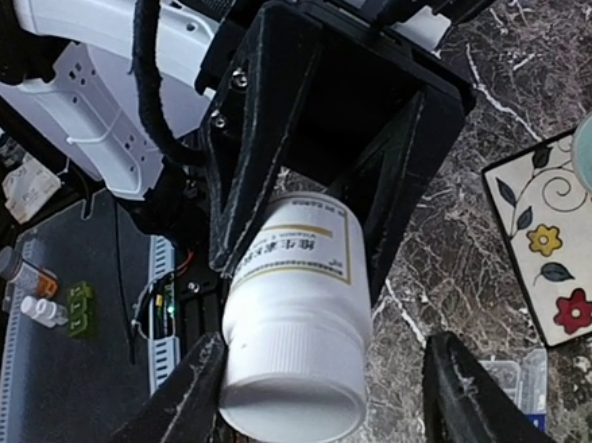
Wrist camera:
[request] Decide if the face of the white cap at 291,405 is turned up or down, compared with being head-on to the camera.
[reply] Down
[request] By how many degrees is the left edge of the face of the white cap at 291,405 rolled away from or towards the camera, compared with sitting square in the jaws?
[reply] Towards the camera by 2 degrees
